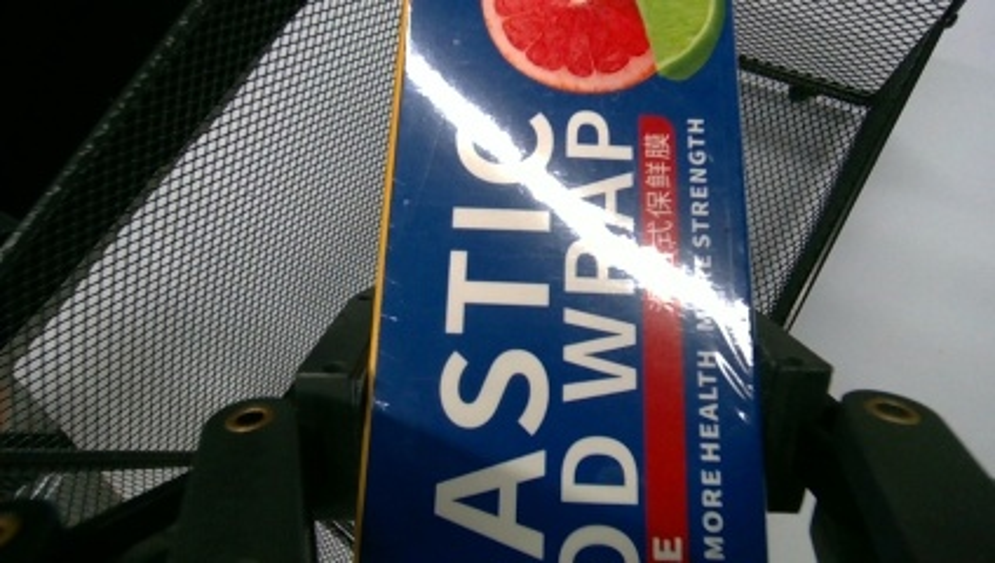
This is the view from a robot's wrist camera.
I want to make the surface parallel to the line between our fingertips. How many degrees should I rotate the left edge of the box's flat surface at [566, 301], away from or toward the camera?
turn it toward the camera by 2°

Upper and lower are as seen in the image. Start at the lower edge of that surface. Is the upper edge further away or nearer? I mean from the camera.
further away

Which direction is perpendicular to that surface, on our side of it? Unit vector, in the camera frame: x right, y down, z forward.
(-0.02, -0.23, -0.97)

